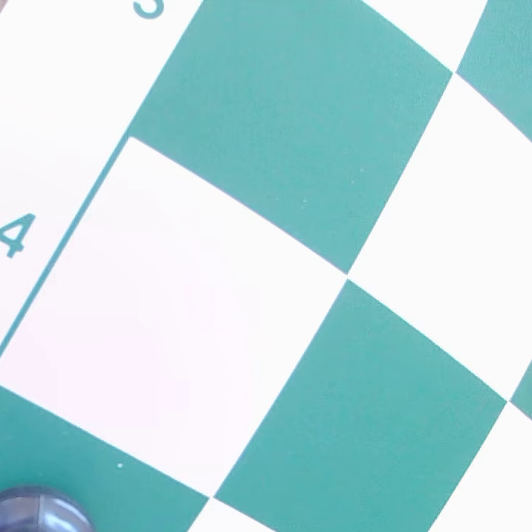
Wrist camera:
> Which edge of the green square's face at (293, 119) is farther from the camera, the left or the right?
Right
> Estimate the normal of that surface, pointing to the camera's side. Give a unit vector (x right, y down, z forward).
(0.30, 0.14, -0.94)
